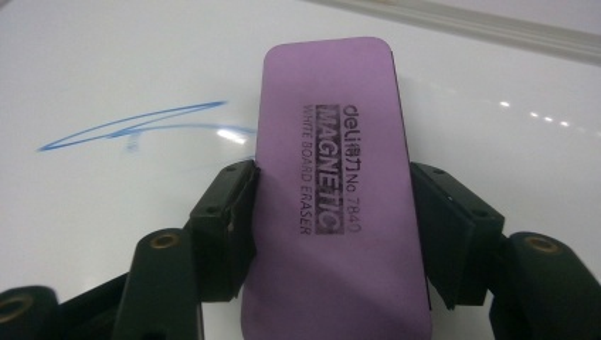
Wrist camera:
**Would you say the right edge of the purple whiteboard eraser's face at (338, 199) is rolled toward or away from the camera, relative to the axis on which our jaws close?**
toward

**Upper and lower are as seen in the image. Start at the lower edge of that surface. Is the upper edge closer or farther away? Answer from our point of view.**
farther away

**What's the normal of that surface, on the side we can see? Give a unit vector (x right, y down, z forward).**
[-0.13, -0.36, -0.92]

